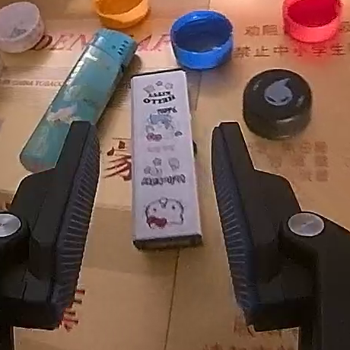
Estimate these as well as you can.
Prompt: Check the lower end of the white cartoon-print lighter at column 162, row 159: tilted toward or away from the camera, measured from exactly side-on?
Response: toward

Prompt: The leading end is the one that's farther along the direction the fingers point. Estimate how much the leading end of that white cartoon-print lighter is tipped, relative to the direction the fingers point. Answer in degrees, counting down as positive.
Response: -30

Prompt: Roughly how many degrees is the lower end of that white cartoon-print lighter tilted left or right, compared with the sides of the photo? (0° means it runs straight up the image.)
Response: right by 4°

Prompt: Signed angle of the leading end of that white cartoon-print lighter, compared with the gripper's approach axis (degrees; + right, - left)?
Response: -4

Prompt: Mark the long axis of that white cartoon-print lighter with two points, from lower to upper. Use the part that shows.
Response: column 168, row 247 and column 155, row 71

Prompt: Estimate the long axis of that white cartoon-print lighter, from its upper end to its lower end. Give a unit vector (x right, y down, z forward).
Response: [0.08, 0.90, -0.43]

